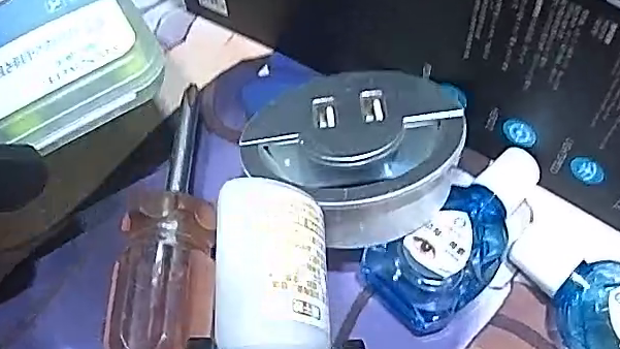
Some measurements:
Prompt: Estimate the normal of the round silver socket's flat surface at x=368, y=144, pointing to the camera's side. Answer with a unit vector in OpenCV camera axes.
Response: [-0.32, -0.59, -0.75]

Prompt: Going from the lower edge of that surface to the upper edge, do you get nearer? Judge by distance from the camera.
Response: no

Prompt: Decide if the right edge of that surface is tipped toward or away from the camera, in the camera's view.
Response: toward

